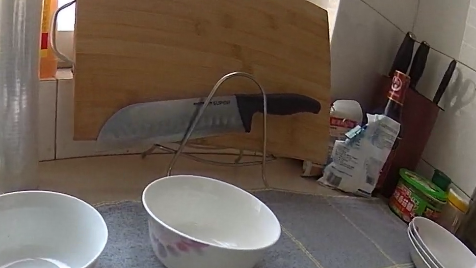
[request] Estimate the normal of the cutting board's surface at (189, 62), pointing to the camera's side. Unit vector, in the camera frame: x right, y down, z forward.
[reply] (0.55, -0.02, -0.83)
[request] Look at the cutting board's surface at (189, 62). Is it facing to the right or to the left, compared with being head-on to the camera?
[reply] To the right
